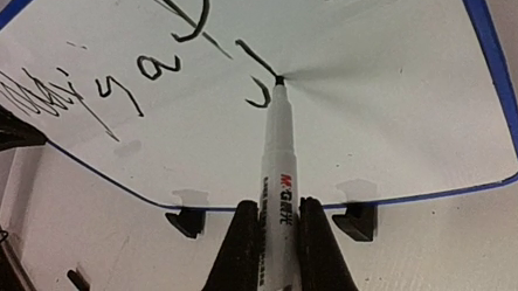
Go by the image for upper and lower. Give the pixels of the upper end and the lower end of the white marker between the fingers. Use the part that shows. (x=280, y=77) and (x=278, y=290)
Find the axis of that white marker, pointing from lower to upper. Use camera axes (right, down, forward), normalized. (0.05, -0.65, 0.76)
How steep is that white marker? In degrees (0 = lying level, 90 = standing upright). 28 degrees.
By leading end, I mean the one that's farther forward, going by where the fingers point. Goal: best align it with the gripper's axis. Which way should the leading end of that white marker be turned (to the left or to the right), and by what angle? 0 degrees.
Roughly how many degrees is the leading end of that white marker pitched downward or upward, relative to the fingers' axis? 4 degrees down.
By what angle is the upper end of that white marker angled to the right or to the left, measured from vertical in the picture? 0 degrees.
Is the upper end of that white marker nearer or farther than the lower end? Farther.
